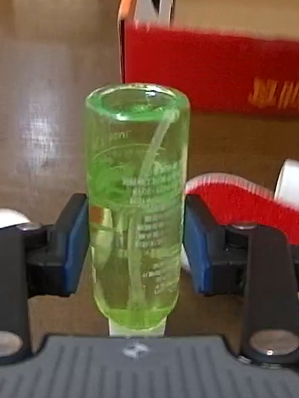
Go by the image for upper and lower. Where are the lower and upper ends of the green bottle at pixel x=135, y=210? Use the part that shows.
x=136, y=335 and x=135, y=84
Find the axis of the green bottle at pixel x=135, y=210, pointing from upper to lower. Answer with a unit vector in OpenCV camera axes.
[-0.01, 0.91, 0.42]
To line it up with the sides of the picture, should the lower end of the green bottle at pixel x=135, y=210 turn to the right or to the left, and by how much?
0°
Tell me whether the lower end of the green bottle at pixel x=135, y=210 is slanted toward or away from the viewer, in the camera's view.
away
